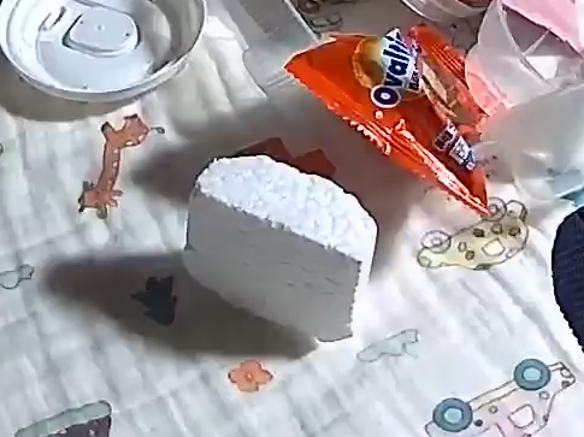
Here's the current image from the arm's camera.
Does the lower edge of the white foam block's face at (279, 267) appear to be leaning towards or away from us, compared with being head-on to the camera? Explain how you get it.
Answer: Normal (right, down, forward): x=-0.42, y=0.71, z=-0.56
Result: Away
